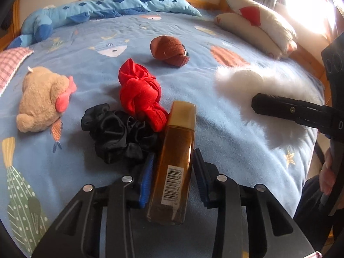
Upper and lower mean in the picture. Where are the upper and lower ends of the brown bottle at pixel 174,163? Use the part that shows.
184,101 and 163,224
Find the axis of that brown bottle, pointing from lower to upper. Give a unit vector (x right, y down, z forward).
x=0.16, y=-0.84, z=0.51
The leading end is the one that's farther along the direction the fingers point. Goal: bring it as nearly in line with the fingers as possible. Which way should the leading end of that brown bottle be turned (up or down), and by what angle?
turn it 40 degrees down
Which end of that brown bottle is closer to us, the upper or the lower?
lower
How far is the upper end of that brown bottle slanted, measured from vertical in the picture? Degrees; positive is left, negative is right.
-9
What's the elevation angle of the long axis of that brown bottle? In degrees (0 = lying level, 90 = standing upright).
5 degrees
